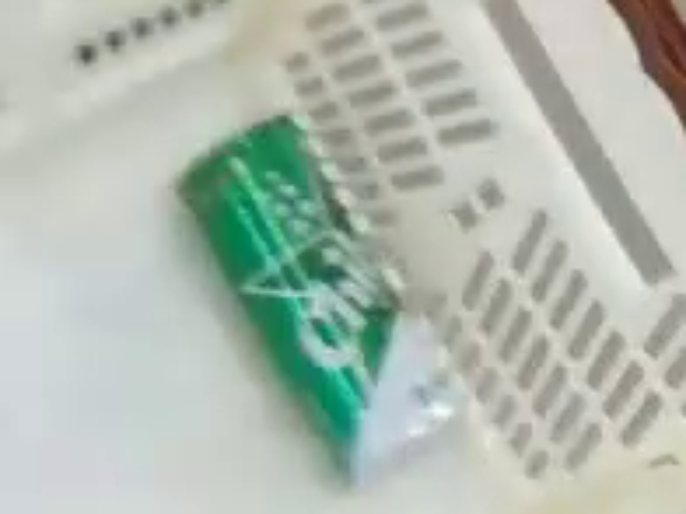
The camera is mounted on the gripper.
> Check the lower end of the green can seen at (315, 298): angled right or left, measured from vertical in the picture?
Right
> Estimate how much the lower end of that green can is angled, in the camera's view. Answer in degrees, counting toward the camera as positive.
8
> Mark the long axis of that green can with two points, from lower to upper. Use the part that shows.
(414, 448) and (222, 144)
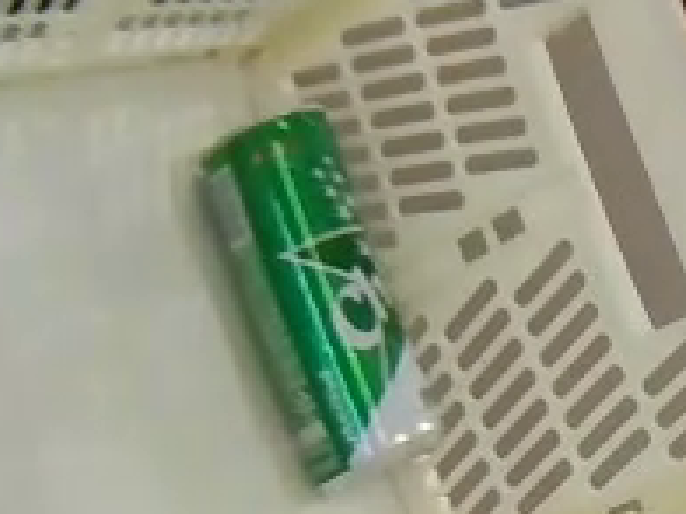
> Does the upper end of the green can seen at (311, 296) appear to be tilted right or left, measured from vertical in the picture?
Left
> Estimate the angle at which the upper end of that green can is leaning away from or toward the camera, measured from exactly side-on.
Away from the camera by 9°
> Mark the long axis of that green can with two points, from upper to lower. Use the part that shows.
(257, 123) and (373, 466)
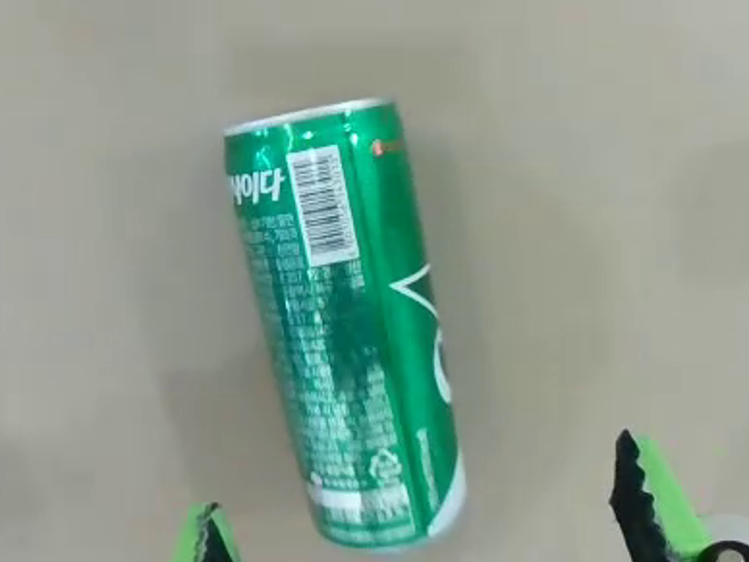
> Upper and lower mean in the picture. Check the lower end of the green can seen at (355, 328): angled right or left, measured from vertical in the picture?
Right
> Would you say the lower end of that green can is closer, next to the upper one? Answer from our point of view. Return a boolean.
False
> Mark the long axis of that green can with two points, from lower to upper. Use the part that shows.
(396, 548) and (317, 107)
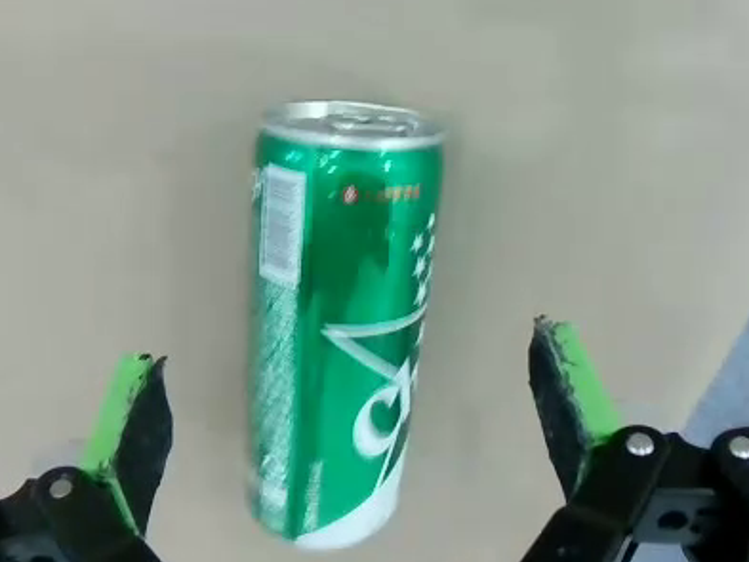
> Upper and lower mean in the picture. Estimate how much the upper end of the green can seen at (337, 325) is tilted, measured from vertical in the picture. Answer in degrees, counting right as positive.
3
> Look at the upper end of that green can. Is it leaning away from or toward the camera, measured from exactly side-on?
Toward the camera
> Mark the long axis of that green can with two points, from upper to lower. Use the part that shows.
(350, 102) and (324, 548)
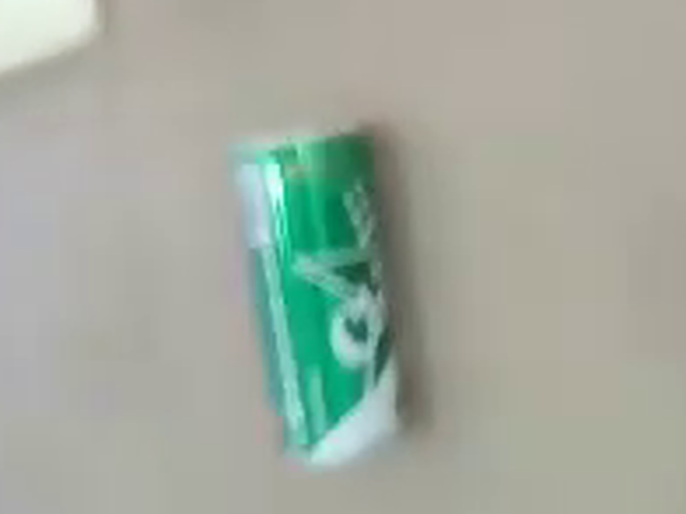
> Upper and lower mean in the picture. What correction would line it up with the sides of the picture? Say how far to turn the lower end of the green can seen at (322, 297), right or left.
Turn it left by 5°
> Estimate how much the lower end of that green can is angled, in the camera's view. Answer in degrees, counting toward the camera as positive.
-5
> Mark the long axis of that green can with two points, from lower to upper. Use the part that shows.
(337, 461) and (310, 133)
